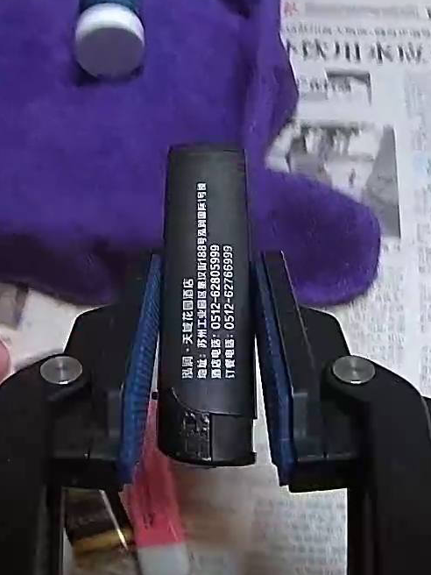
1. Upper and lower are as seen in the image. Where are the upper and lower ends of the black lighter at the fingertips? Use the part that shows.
(209, 144) and (206, 467)
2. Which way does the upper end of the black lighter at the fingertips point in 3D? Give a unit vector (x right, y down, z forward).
x=0.00, y=-0.91, z=0.41
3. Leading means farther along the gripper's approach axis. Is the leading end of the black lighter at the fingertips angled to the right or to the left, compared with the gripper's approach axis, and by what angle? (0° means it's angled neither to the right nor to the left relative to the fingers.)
right by 1 degree
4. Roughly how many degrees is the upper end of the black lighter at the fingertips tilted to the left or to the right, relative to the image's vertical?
right by 1 degree
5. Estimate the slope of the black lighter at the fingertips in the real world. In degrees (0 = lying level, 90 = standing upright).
1 degree
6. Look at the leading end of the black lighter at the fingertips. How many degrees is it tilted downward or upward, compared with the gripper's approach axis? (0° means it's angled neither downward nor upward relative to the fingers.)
up by 34 degrees
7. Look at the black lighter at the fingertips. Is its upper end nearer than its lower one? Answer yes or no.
no
